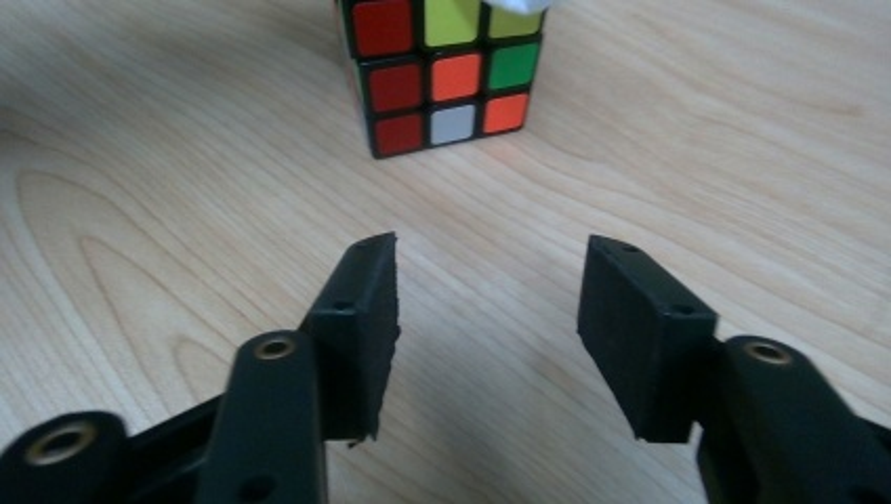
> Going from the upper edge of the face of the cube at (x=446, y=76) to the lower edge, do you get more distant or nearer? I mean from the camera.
more distant
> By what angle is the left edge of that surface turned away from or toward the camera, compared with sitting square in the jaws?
19° toward
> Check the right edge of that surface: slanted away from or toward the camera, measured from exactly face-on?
away
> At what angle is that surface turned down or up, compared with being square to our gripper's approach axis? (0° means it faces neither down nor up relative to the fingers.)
38° down
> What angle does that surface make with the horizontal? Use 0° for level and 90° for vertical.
88°
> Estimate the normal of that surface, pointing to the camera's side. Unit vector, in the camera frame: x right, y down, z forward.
(0.32, 0.78, -0.53)
